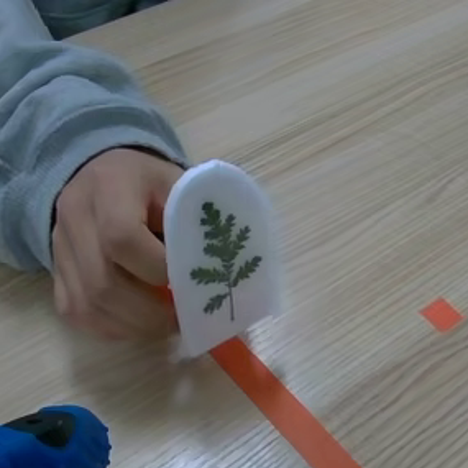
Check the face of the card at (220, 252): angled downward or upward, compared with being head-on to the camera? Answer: Down.
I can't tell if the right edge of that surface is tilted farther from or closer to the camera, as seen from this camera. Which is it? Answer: Farther.
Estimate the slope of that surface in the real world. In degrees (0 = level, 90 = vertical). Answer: 77°.
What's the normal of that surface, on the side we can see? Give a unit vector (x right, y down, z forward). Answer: [0.57, 0.37, -0.73]
